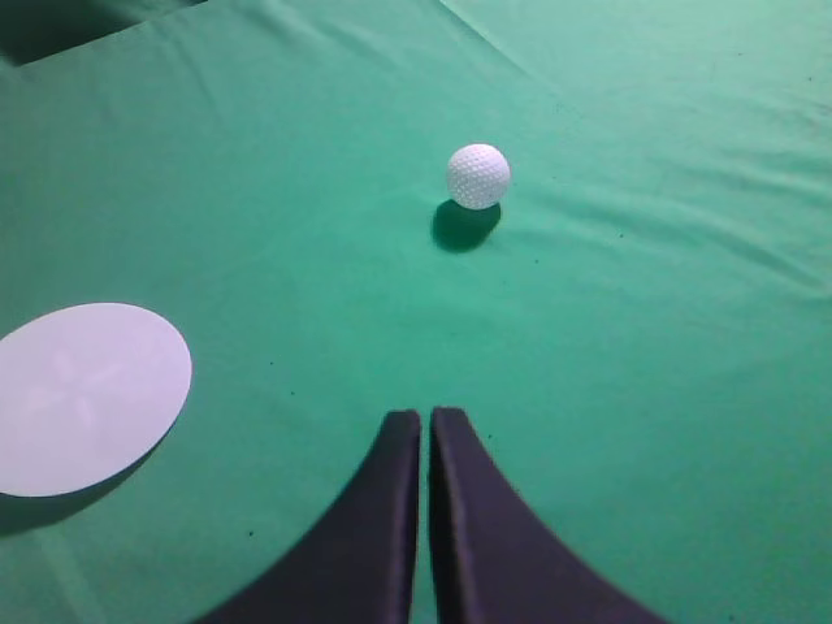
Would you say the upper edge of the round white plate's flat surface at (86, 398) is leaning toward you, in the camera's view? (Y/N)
N

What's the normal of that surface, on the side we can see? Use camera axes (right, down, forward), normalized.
[0.00, -0.61, -0.79]

